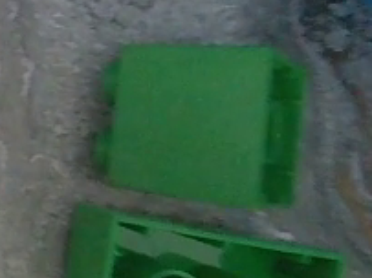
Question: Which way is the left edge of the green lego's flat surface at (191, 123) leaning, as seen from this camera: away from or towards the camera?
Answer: away from the camera

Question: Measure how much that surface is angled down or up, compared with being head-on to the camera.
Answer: 5 degrees up

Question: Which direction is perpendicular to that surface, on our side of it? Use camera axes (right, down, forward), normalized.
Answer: [-0.27, -0.06, -0.96]

